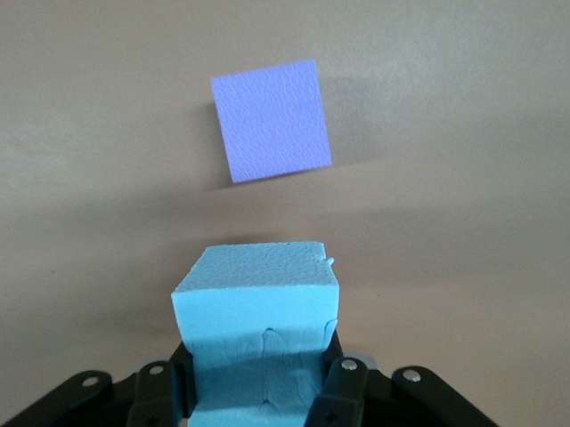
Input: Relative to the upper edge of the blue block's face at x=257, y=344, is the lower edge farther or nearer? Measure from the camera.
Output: Farther.
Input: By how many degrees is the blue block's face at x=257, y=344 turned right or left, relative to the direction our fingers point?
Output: Left by 1°.
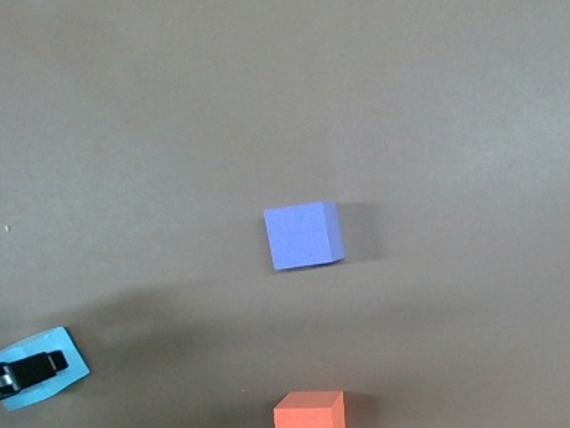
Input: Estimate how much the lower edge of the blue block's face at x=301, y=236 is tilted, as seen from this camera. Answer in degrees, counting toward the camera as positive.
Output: 0
